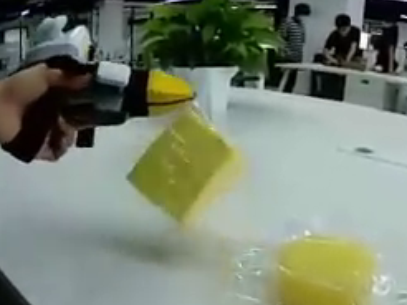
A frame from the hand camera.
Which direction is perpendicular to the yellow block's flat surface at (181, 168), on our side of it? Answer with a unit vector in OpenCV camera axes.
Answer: [-0.12, -0.11, -0.99]
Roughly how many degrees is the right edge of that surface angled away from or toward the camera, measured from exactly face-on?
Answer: 10 deg toward.
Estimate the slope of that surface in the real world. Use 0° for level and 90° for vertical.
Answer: 66 deg.
